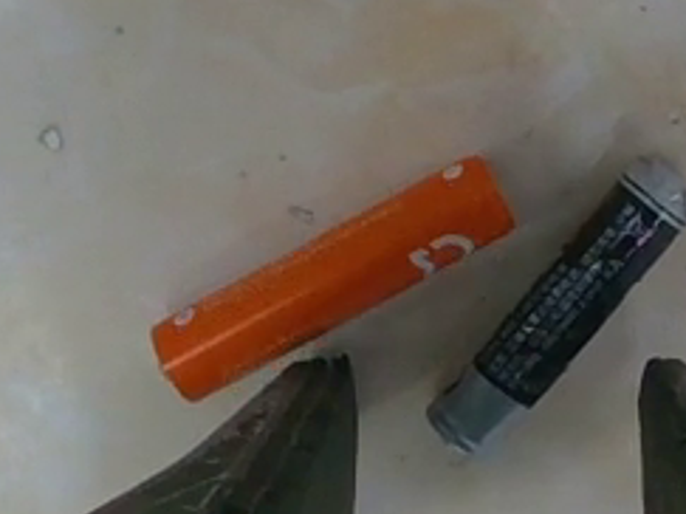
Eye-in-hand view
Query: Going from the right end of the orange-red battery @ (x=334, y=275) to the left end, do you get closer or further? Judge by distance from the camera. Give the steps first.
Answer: Ends: left (x=165, y=374); right (x=497, y=181)
Axis, right to left (right, down, forward): x=-0.86, y=0.50, z=0.14
Result: Further
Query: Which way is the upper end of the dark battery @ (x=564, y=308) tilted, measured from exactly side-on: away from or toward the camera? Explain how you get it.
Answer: Ends: upper (x=679, y=174); lower (x=448, y=442)
Axis, lower to upper (right, down, forward): x=0.61, y=-0.75, z=-0.25
Result: Toward
